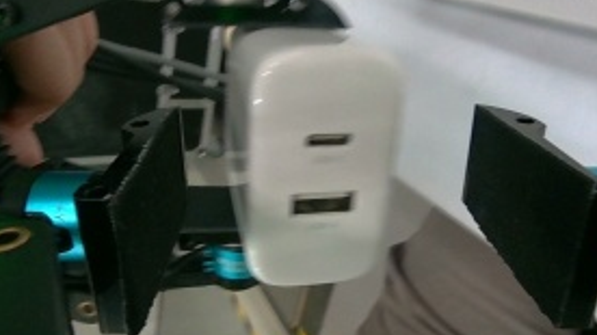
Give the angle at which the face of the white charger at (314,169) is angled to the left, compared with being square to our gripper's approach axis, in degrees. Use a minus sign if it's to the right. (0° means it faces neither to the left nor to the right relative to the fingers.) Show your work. Normal (right, down, forward): (0.16, 0.44, -0.89)
Fingers: (-0.04, -0.35, 0.94)
Result: -7
